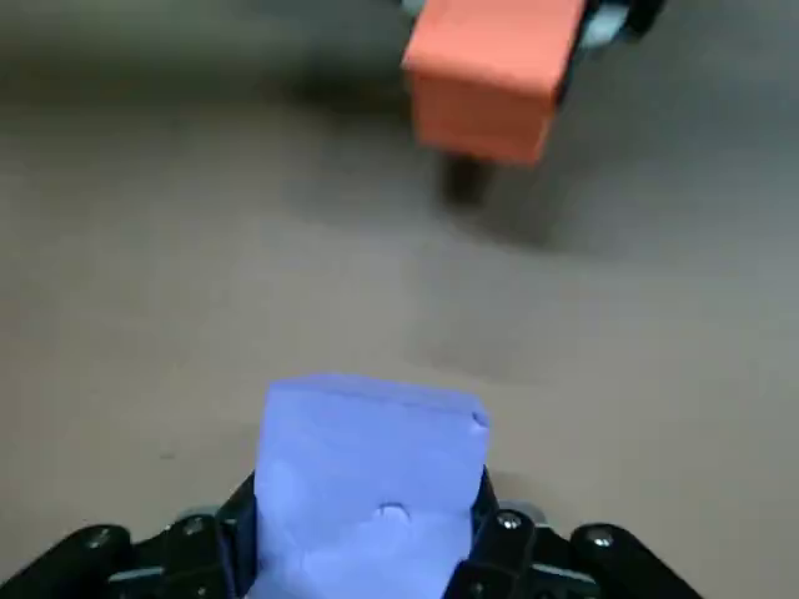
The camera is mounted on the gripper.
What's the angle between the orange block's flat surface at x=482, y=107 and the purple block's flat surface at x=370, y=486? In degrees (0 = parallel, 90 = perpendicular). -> 75 degrees
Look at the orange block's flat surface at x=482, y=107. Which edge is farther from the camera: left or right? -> left
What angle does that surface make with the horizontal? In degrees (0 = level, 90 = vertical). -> 75 degrees
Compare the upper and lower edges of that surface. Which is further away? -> lower
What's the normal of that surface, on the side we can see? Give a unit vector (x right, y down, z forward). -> [-0.34, 0.88, -0.35]
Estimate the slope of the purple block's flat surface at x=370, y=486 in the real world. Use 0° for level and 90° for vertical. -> 4 degrees
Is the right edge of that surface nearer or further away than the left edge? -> nearer
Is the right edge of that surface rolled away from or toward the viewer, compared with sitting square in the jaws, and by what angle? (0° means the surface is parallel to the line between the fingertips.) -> 5 degrees toward
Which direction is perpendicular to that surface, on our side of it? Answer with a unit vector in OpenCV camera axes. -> [-0.10, -0.13, -0.99]
